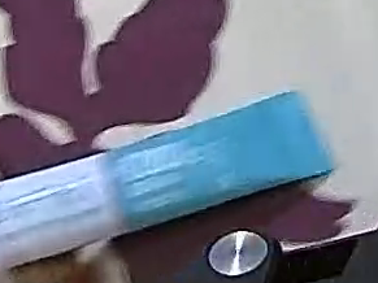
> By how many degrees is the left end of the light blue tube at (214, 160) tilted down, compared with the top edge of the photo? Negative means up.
19
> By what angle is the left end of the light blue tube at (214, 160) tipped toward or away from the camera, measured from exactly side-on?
toward the camera by 6°
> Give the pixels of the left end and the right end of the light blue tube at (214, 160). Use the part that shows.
(112, 195) and (318, 124)
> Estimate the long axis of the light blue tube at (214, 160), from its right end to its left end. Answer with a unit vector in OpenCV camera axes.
(-0.94, 0.33, -0.08)
